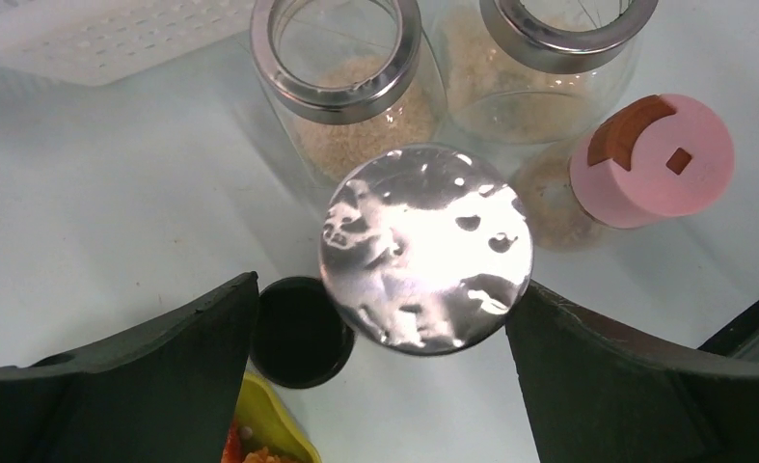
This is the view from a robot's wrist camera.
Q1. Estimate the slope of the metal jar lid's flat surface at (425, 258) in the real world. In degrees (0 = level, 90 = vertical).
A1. 2 deg

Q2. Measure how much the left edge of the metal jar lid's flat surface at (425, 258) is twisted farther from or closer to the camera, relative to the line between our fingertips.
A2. 0 deg

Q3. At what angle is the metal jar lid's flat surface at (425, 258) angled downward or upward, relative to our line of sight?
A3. 4 deg up

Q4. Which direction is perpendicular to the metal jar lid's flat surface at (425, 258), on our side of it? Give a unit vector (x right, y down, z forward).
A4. (-0.02, -0.13, -0.99)

